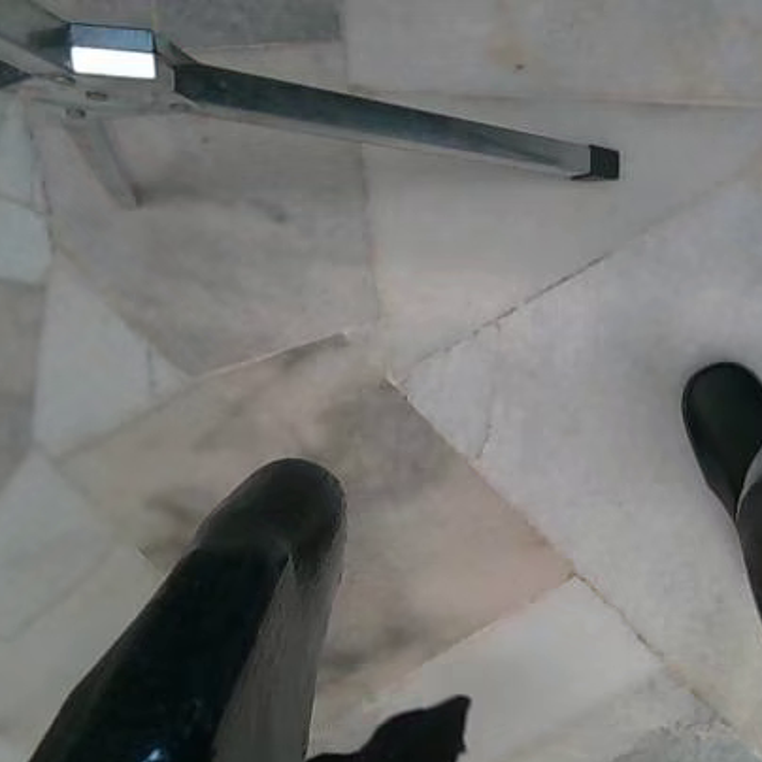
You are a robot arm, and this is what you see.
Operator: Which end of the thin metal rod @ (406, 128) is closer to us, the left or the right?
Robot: left
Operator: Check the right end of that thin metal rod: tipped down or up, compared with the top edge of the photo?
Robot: down
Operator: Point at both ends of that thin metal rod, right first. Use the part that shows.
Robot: (618, 169) and (174, 85)
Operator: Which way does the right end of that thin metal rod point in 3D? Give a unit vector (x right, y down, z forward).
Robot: x=0.79, y=-0.09, z=0.61
